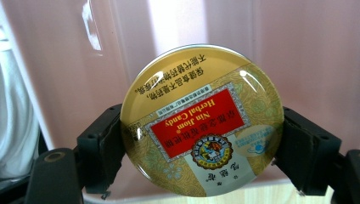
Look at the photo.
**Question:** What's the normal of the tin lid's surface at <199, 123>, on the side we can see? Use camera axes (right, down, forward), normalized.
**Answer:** (-0.02, 0.29, -0.96)

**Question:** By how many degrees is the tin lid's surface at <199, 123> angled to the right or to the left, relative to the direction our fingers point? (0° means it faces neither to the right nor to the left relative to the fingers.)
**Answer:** To the left by 2°.

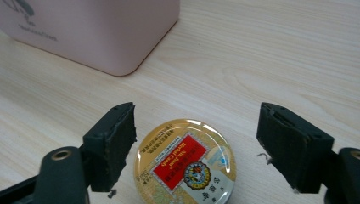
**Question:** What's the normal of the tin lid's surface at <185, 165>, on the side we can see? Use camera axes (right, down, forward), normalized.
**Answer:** (-0.02, -0.56, -0.83)

